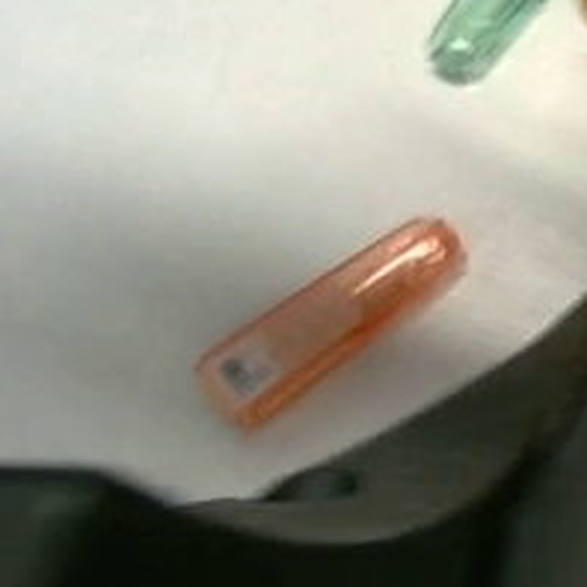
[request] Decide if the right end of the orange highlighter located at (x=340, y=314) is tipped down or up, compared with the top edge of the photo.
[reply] Up
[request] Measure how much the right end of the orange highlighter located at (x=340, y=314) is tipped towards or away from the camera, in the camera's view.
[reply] 5 degrees away
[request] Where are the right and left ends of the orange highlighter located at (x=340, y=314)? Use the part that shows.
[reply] (x=457, y=235) and (x=212, y=400)
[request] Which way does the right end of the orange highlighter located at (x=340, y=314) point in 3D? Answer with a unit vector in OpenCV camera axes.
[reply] [0.82, -0.56, 0.07]
